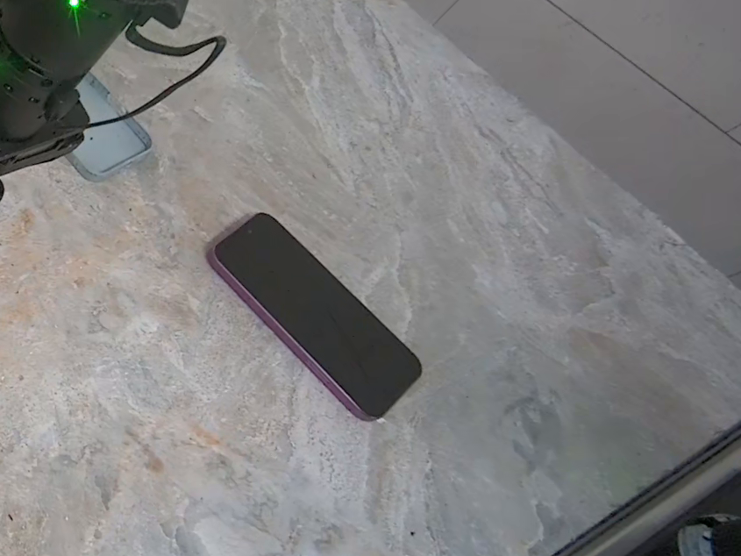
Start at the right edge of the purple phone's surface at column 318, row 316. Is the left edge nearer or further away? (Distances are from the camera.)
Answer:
Nearer.
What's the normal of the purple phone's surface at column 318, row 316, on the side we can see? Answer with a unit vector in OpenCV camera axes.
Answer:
[0.62, -0.48, -0.62]
